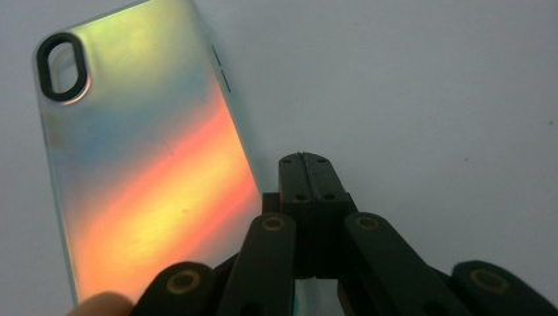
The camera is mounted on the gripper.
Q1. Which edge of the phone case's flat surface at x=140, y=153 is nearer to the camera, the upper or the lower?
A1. Lower

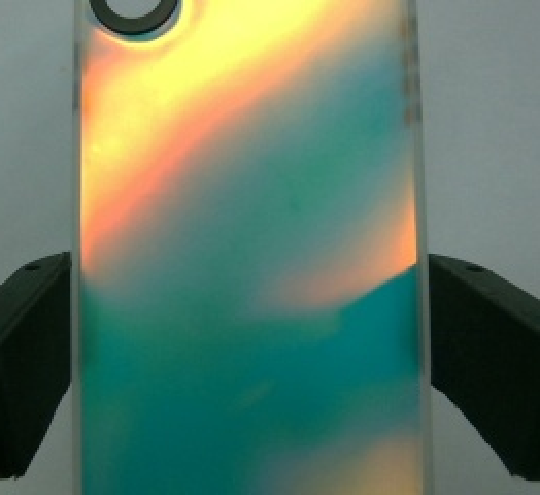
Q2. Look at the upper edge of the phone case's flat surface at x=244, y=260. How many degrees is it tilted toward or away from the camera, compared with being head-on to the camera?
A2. 2° away

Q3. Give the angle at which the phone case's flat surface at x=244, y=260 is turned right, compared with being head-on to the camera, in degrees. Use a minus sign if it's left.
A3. 5

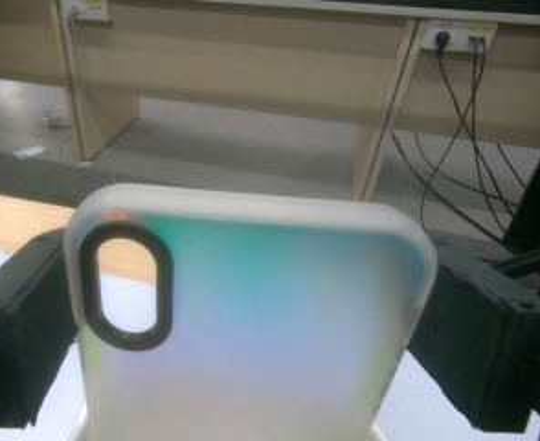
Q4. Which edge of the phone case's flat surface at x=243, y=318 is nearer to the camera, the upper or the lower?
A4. Upper

